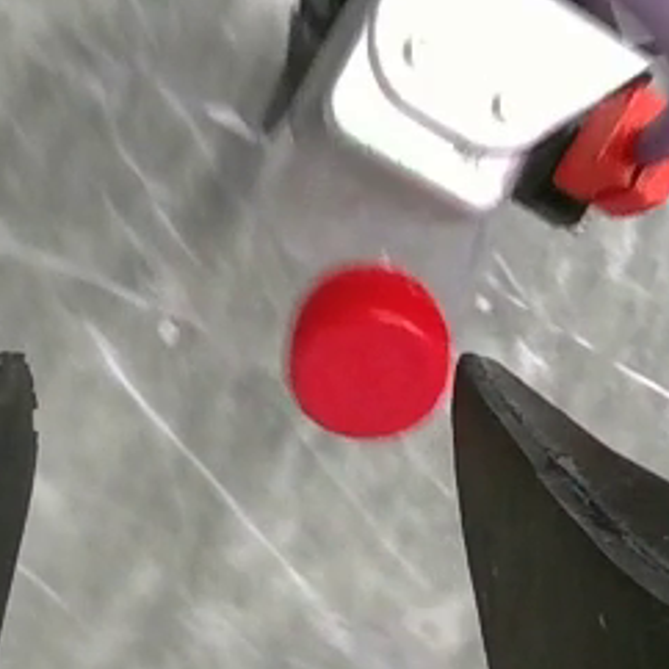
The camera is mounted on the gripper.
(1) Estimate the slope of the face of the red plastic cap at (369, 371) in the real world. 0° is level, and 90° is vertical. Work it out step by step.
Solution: Normal (right, down, forward): (-0.04, 0.51, -0.86)
Up: (0.39, 0.12, -0.91)
Result: 33°.
